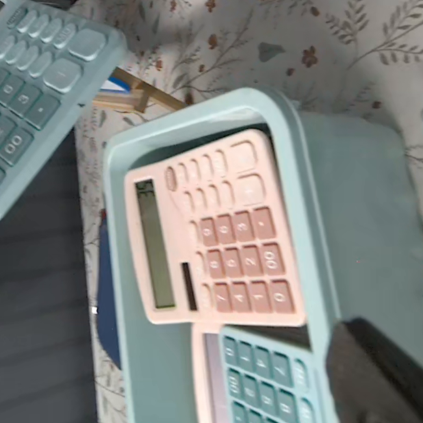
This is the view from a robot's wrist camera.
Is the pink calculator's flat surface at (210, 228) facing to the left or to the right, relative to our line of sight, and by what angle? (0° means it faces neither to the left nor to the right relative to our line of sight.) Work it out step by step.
Normal (right, down, forward): x=-0.68, y=0.11, z=-0.73
Result: left by 43°

